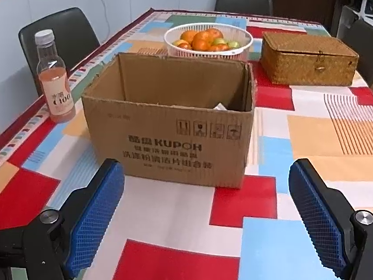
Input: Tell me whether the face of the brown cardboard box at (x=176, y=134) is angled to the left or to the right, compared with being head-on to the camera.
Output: Left
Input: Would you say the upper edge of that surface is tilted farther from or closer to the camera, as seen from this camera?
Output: Closer
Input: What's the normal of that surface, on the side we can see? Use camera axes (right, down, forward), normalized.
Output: [-0.18, 0.67, -0.72]
